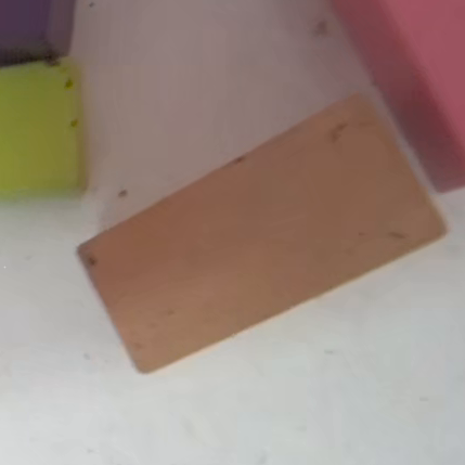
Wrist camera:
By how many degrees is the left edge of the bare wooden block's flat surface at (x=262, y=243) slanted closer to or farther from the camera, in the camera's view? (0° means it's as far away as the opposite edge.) Closer by 5°
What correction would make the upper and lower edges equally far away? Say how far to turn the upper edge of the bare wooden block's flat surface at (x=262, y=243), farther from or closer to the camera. 0°
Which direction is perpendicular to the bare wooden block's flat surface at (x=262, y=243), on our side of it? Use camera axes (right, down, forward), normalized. [0.05, 0.00, -1.00]
